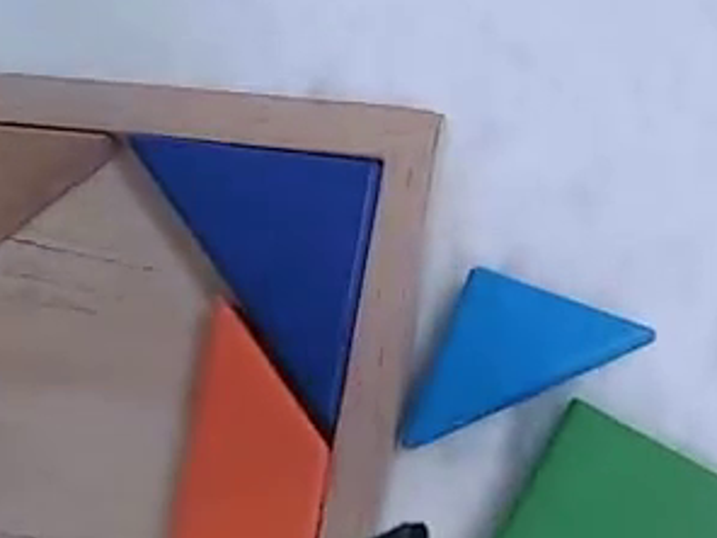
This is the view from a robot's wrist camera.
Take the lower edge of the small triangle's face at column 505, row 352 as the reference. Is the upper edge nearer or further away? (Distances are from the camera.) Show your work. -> Normal (right, down, forward): x=-0.21, y=-0.24, z=-0.95
Result: further away
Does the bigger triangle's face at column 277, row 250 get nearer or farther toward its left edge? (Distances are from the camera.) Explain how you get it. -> Normal (right, down, forward): x=-0.19, y=-0.22, z=-0.96
Result: farther
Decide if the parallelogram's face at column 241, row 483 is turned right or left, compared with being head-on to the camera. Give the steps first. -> Normal (right, down, forward): x=-0.18, y=-0.21, z=-0.96
Result: left
